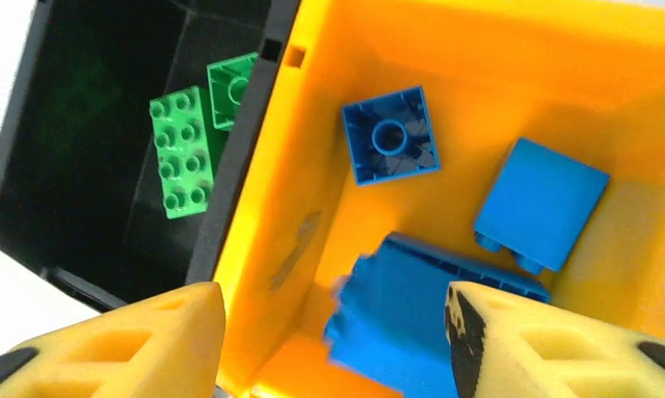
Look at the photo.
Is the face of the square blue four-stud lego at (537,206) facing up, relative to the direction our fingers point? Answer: yes
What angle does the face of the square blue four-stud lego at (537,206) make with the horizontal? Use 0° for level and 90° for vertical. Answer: 2 degrees
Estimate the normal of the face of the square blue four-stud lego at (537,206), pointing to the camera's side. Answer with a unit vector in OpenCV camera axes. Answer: [-0.31, 0.06, -0.95]
